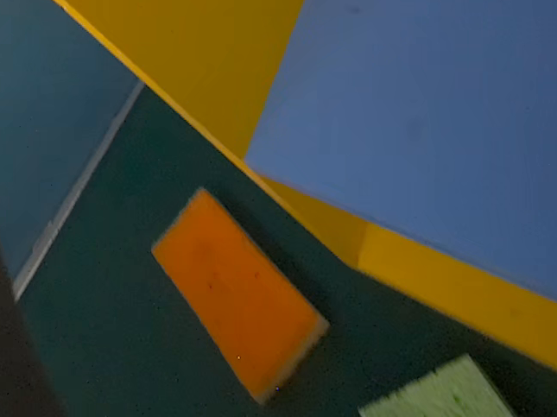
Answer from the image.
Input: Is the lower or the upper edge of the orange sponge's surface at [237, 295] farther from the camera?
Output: Upper
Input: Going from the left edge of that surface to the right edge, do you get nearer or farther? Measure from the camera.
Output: Nearer
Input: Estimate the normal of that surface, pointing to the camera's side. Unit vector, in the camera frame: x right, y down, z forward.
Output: [-0.44, -0.36, -0.82]
